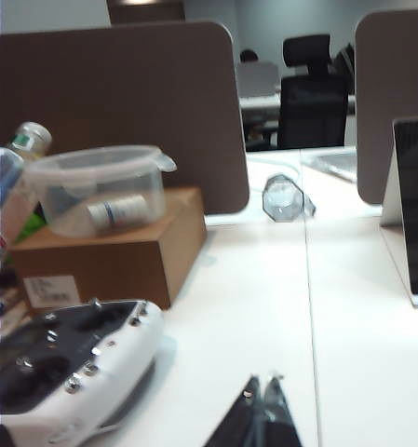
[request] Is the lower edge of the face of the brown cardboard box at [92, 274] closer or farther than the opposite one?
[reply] Farther
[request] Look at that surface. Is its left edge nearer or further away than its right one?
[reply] Further away
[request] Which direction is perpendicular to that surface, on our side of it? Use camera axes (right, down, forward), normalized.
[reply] (-0.22, 0.34, -0.92)
